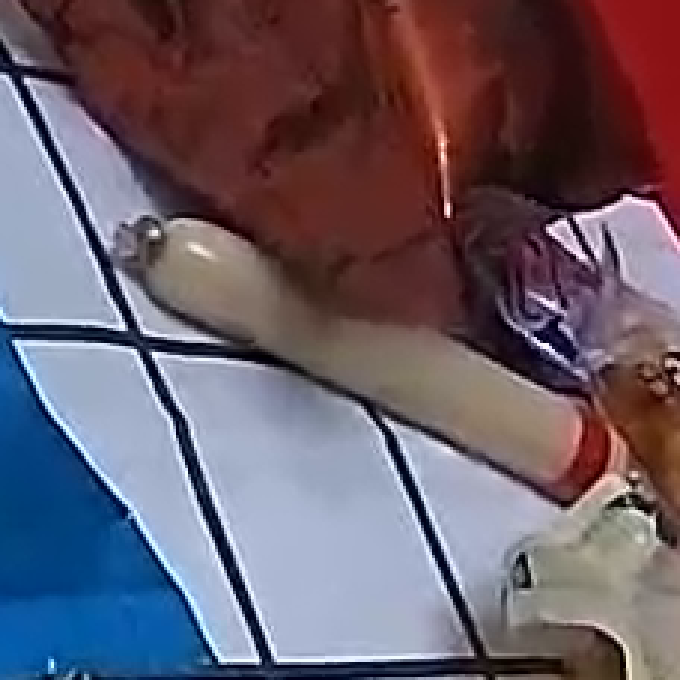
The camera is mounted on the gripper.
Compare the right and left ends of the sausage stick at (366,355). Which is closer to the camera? left
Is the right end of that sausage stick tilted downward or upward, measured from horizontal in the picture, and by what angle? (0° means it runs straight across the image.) down by 26°
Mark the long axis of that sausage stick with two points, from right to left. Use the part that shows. (609,476) and (118,240)
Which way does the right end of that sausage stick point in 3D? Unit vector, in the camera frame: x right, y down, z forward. (0.82, 0.36, 0.45)
